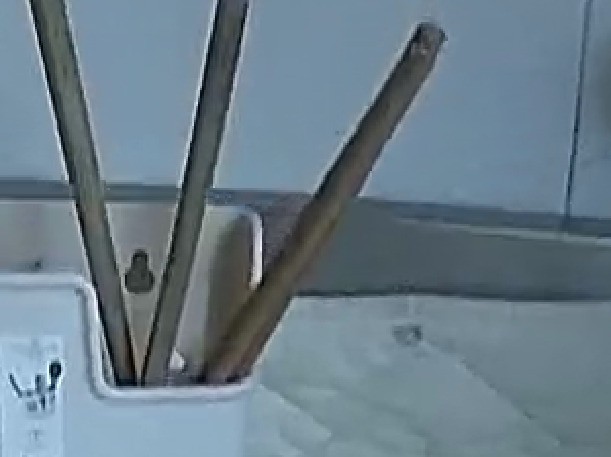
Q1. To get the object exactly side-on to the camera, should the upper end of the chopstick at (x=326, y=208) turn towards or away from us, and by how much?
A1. turn it 35° away from us

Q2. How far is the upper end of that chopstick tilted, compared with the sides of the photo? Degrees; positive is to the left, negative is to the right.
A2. -32

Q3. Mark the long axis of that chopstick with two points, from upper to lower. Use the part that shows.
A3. (x=437, y=25) and (x=211, y=390)

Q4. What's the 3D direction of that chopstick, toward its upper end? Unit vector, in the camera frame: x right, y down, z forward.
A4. (0.43, -0.69, -0.58)

